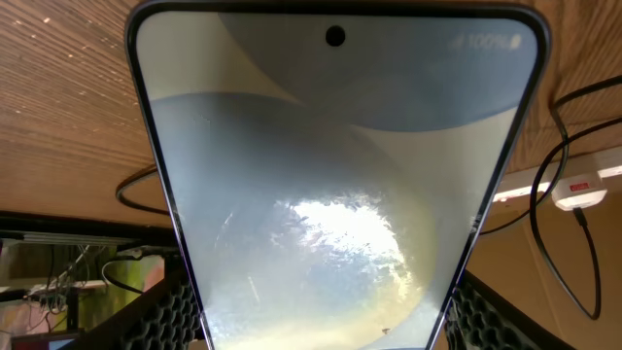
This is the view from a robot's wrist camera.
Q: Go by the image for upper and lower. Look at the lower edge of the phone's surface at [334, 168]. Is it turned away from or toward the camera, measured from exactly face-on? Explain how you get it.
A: Normal (right, down, forward): [-0.03, 0.50, -0.87]
Result: Away
